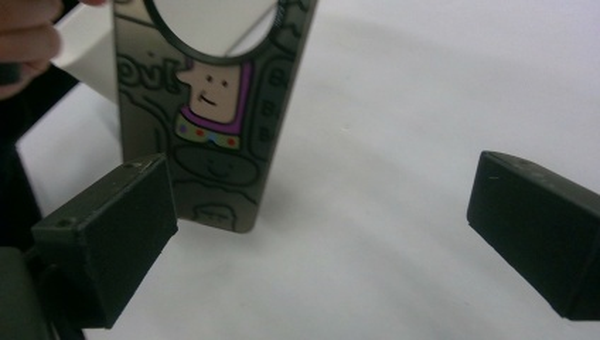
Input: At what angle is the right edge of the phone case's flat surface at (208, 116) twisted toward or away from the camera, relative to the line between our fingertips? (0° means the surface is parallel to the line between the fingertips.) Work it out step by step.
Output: Normal (right, down, forward): [-0.03, 0.56, -0.83]
Line between the fingertips: [1.00, 0.01, 0.01]
Result: 2 degrees toward
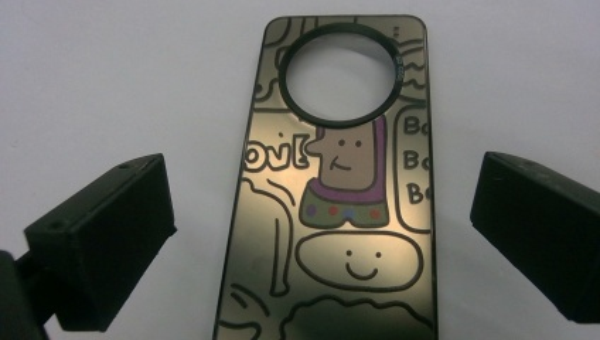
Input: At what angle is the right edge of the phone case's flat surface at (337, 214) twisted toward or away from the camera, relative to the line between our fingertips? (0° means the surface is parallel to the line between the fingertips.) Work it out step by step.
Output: Normal (right, down, forward): [-0.11, -0.32, -0.94]
Line between the fingertips: [1.00, 0.01, 0.01]
Result: 7 degrees toward
